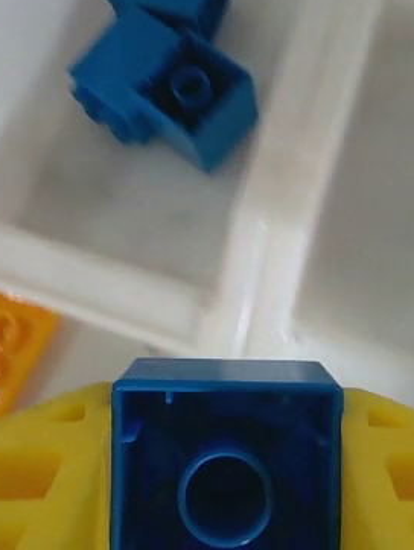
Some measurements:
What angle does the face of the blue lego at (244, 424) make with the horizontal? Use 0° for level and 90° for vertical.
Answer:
14°
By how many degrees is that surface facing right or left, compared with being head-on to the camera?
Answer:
left by 1°
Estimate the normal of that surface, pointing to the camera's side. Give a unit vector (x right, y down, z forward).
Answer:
x=-0.07, y=0.06, z=-1.00
